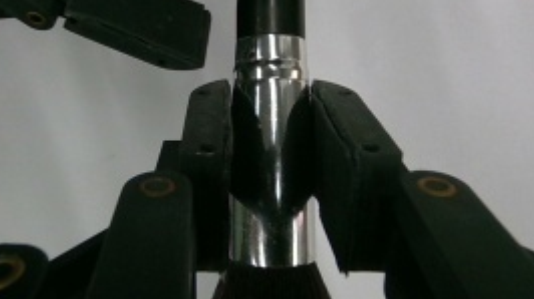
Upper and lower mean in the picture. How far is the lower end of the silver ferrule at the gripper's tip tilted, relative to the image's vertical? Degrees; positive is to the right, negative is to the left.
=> -1
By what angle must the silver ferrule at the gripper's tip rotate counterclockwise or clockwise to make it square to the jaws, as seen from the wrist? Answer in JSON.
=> {"turn": "CCW", "degrees": 1}
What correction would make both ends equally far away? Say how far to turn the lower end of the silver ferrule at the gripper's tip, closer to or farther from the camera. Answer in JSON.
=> {"turn": "closer", "degrees": 5}
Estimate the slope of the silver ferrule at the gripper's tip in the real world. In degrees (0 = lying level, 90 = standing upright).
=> 2°.
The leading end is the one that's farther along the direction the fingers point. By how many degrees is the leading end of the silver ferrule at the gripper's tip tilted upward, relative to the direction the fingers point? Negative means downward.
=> 70
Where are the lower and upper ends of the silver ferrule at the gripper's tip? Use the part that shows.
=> x=268, y=266 and x=273, y=35
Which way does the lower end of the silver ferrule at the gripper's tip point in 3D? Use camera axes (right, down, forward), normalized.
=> x=-0.02, y=1.00, z=0.09
